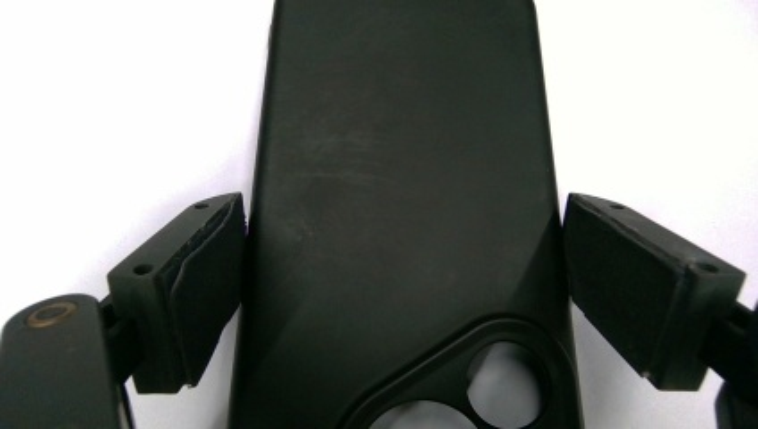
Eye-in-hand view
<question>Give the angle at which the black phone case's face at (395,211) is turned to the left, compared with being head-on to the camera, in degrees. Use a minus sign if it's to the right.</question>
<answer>-4</answer>
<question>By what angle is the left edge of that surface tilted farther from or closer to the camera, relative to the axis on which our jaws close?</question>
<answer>Closer to the camera by 1°</answer>
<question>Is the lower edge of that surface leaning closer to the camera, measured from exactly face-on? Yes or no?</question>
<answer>Yes</answer>
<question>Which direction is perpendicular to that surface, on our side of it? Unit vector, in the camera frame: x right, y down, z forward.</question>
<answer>[0.02, -0.26, -0.97]</answer>
